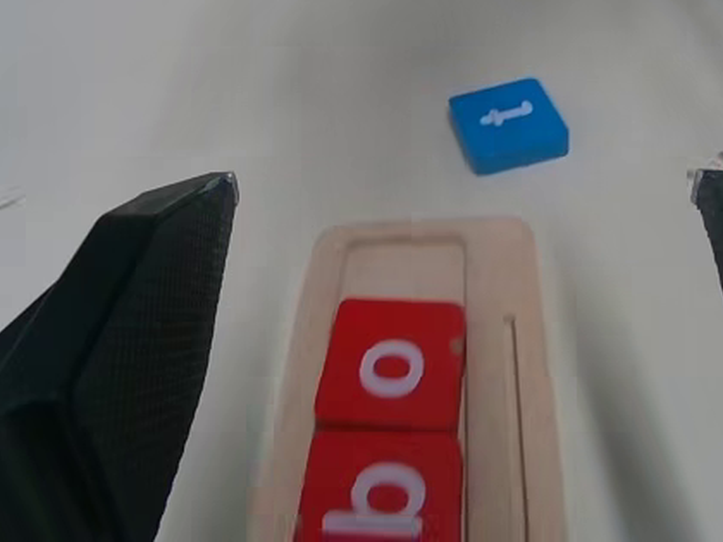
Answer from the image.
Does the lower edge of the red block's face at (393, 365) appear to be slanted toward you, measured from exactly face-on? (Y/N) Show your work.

Normal (right, down, forward): [-0.18, -0.62, -0.77]
Result: Y

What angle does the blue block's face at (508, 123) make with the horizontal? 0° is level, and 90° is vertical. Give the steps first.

Normal (right, down, forward): [-0.18, -0.59, -0.79]
Up: [-0.19, -0.60, -0.77]
Result: 1°.

